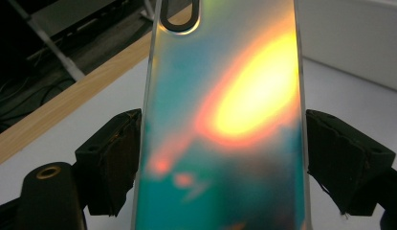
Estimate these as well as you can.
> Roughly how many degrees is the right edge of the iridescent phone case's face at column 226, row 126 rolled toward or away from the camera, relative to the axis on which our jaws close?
3 degrees toward the camera
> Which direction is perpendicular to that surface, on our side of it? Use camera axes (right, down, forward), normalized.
x=-0.08, y=-0.17, z=-0.98
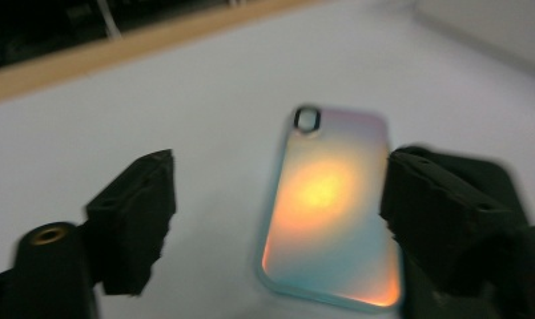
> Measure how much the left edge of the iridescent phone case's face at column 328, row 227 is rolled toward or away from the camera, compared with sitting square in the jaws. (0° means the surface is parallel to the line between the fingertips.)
2 degrees away from the camera
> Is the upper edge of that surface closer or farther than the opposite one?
Farther
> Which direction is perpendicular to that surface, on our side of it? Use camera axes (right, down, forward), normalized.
x=0.00, y=-0.63, z=-0.78
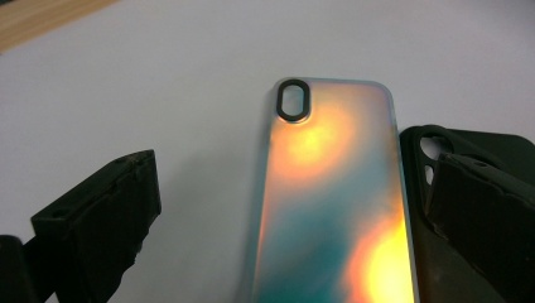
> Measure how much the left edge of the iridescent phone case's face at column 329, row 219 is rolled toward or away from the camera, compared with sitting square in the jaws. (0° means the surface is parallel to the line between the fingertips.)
3 degrees away from the camera
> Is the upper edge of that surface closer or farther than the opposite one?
Farther
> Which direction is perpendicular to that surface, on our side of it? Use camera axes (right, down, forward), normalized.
x=-0.06, y=-0.48, z=-0.88
